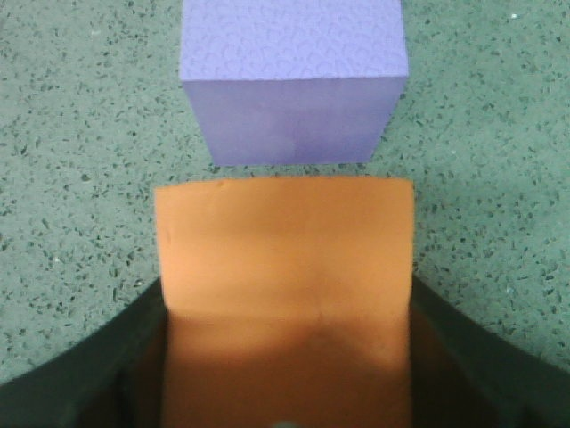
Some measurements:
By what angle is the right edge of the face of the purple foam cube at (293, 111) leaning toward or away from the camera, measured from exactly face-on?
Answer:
away by 2 degrees
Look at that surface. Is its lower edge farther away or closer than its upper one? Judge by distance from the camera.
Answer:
farther away
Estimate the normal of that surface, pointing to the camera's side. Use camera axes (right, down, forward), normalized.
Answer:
x=0.01, y=0.96, z=-0.27
